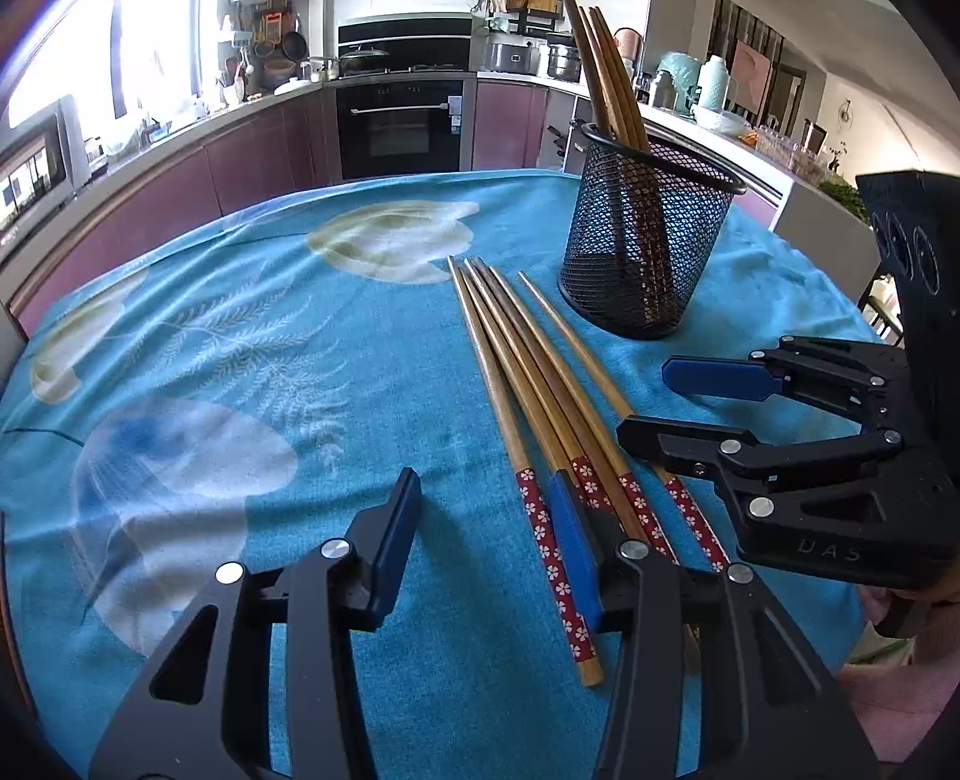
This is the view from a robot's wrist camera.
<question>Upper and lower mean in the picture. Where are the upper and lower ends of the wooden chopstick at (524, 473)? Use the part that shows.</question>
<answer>(450, 257) and (593, 686)</answer>
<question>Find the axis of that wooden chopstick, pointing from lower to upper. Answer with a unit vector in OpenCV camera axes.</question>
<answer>x=-0.23, y=-0.76, z=0.60</answer>
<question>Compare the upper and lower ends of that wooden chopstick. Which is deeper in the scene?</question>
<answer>The upper end.</answer>
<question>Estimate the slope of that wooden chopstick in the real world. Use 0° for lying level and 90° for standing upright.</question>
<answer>0 degrees.</answer>
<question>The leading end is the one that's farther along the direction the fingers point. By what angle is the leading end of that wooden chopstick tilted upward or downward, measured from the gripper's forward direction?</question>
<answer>36 degrees upward.</answer>
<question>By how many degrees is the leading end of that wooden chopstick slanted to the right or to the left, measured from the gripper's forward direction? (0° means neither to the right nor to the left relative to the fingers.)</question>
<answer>17 degrees to the left.</answer>
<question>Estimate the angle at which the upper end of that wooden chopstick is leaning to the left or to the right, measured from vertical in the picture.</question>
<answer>18 degrees to the left.</answer>
